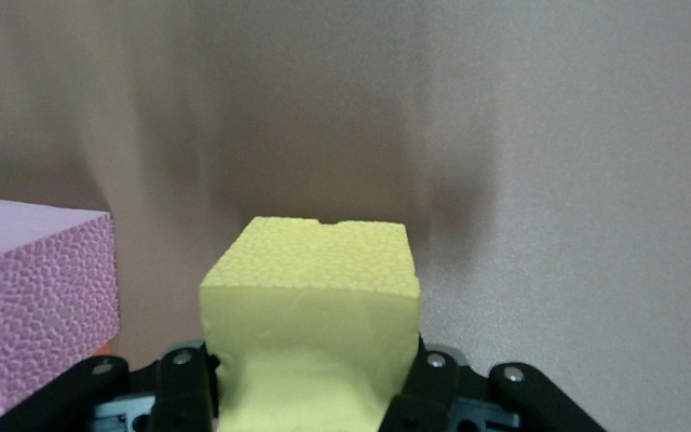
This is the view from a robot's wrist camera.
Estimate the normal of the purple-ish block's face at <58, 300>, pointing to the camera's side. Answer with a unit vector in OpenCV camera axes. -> x=0.99, y=0.07, z=-0.15
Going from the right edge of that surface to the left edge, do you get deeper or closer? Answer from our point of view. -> Closer
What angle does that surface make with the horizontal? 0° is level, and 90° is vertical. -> 90°
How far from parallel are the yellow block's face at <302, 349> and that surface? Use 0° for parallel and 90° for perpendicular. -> 86°
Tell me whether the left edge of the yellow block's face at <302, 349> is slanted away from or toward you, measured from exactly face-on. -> Away
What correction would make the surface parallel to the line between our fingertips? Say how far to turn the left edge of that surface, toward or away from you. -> Turn it 5° toward me
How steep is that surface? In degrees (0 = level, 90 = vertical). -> 5°
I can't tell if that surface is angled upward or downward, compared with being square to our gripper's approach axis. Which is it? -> Down
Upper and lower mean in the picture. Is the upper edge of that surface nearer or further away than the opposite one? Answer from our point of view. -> Nearer
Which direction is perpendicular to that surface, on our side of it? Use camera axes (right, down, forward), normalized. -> x=-0.10, y=0.31, z=-0.94
